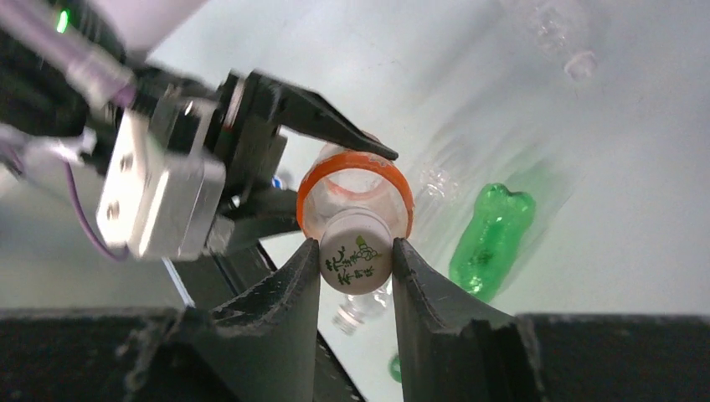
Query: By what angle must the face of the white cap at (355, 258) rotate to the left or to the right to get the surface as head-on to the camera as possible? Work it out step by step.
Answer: Normal (right, down, forward): [0.03, 0.18, -0.98]
Result: Turn it 2° to the left
